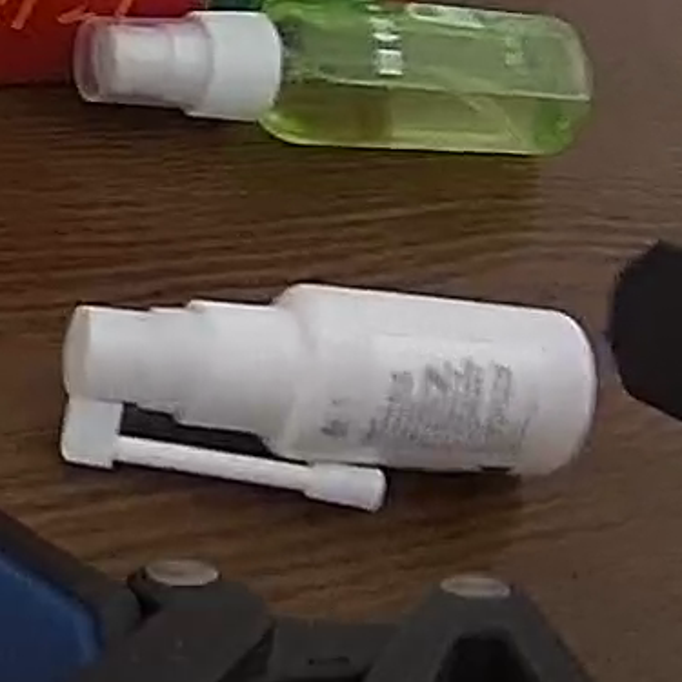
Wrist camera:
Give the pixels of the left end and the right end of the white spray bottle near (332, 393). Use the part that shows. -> (59, 383) and (600, 396)
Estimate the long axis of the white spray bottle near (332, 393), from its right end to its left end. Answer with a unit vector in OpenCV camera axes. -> (-0.96, -0.04, -0.29)
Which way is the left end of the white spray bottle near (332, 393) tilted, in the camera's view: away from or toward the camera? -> Toward.
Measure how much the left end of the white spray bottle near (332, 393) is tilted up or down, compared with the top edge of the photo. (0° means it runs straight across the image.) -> Up by 1 degree.
